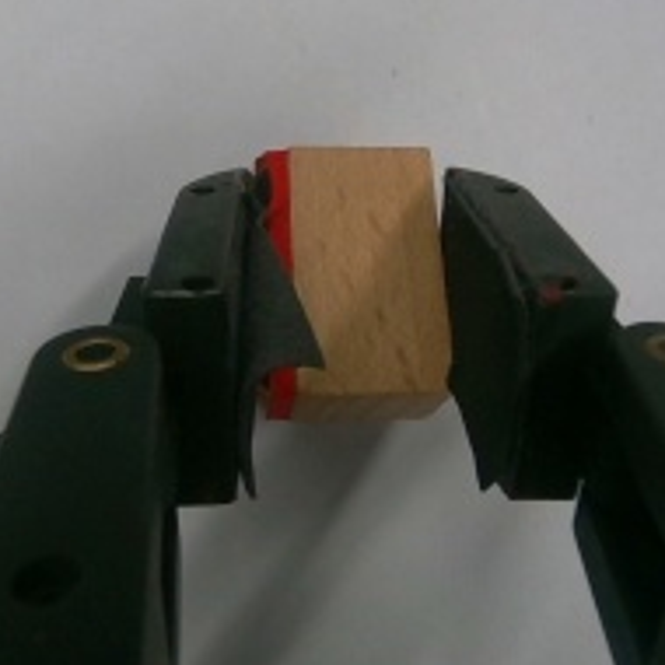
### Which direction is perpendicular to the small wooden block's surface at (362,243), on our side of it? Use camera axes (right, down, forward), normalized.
x=0.18, y=-0.13, z=-0.97

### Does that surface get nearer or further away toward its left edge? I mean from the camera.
nearer

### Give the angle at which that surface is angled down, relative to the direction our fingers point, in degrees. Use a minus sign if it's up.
-29

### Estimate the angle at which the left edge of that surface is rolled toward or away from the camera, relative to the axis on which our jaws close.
toward by 9°

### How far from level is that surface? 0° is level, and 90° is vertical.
7°

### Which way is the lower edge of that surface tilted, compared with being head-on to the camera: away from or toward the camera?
toward

